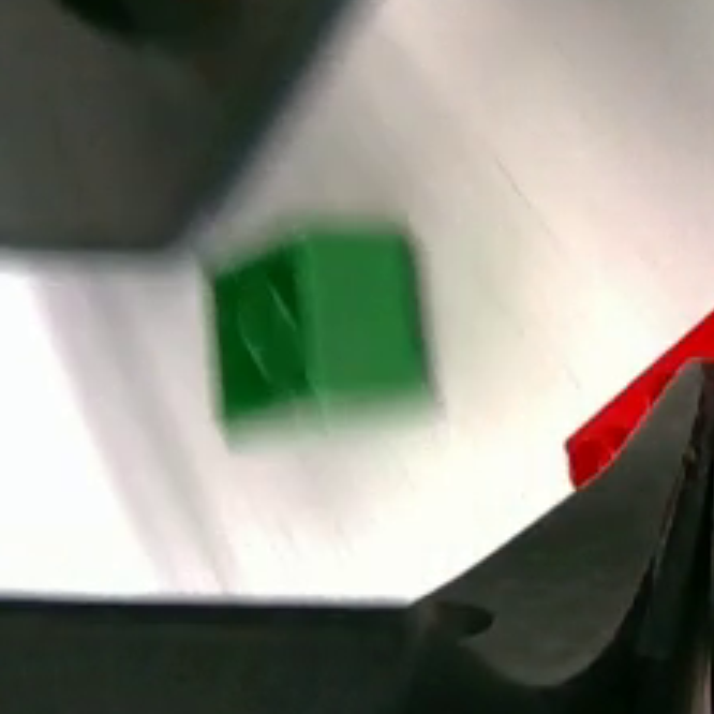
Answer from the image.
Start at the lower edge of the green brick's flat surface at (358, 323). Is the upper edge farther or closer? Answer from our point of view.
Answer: Farther
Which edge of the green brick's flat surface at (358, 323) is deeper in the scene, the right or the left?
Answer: Right
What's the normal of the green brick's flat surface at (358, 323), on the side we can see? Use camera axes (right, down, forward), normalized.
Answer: [0.54, -0.15, -0.83]
